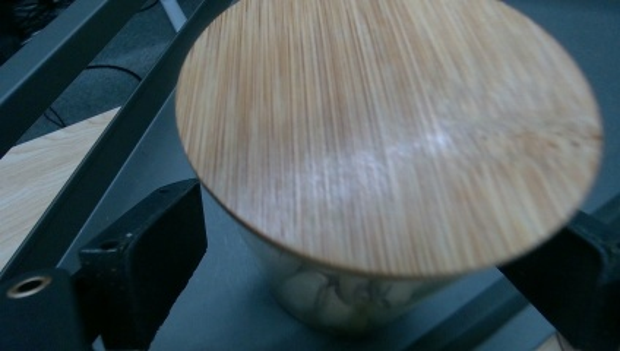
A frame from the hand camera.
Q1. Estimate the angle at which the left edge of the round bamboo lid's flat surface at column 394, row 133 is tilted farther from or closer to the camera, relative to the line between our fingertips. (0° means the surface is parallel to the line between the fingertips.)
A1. 0°.

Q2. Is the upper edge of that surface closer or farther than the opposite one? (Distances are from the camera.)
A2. Farther.

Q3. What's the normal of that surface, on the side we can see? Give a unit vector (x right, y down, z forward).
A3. x=0.00, y=-0.53, z=-0.85

